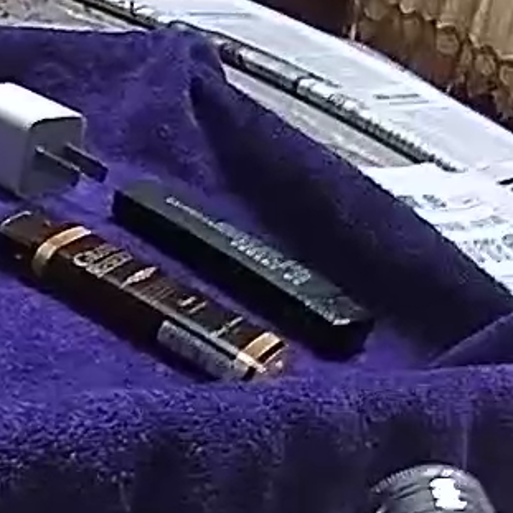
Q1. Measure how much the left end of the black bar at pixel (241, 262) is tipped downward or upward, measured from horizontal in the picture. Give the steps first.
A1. Ends: left (115, 190); right (363, 341)
Result: up by 31°

